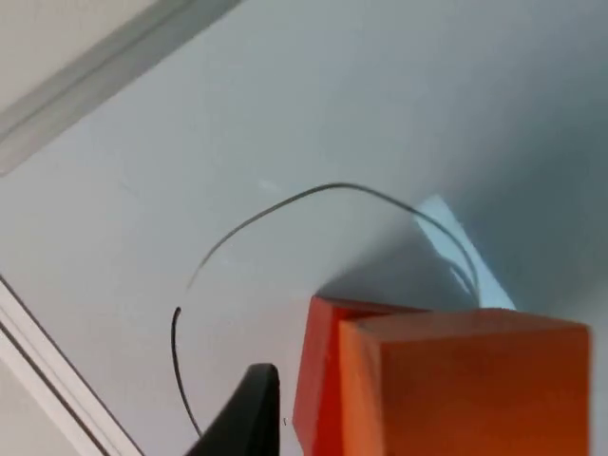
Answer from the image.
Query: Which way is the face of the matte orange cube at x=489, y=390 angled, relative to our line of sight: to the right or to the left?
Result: Right
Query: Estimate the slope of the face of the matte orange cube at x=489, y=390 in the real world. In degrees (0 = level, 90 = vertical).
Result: 1°
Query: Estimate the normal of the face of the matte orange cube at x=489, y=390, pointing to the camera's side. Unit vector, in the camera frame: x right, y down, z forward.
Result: [0.14, -0.01, -0.99]
